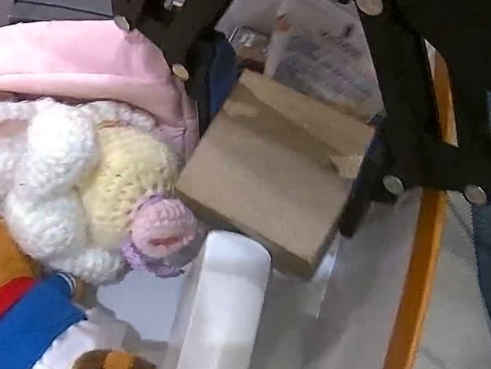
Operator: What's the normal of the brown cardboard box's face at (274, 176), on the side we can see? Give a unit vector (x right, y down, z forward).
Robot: (-0.04, -0.28, -0.96)
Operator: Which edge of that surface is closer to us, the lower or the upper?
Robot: the lower edge
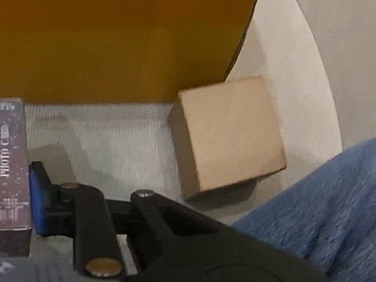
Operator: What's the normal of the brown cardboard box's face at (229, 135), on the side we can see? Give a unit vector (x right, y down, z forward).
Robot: (0.23, -0.30, -0.92)
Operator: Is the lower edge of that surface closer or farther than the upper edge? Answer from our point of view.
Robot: closer
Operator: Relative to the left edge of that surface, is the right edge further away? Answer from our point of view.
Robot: yes
